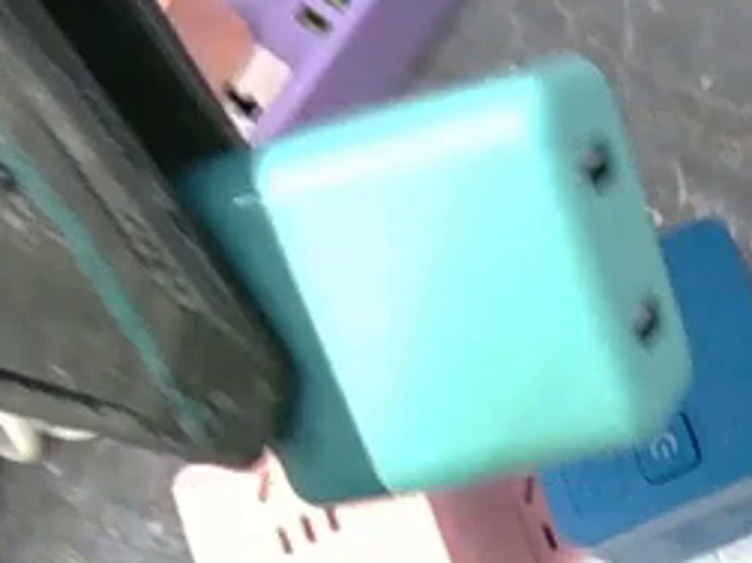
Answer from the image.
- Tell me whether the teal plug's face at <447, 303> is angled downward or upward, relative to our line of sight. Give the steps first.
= Normal (right, down, forward): (-0.40, 0.24, -0.88)
Result: Downward
